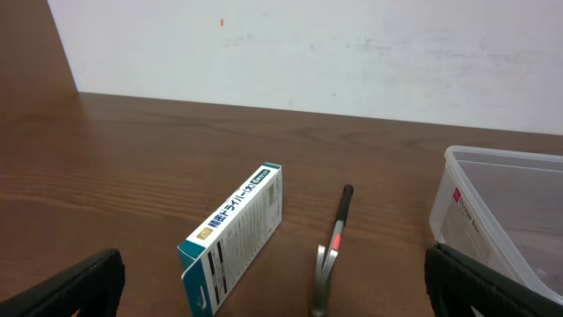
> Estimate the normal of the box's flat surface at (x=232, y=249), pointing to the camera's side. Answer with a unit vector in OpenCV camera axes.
[0.90, 0.22, -0.38]
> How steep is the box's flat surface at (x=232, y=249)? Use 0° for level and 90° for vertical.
87°
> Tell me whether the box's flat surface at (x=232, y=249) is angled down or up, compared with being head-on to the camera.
down
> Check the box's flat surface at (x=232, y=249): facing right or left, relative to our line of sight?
right
